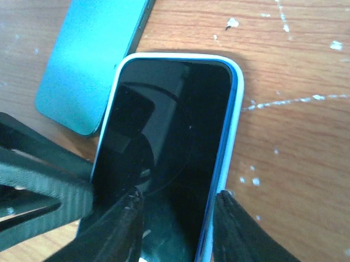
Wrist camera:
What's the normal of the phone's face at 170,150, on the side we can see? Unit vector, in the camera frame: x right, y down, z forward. [-0.41, -0.12, -0.90]
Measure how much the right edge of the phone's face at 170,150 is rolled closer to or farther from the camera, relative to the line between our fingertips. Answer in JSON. {"direction": "closer", "degrees": 23}
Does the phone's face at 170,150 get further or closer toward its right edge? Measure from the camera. Closer.
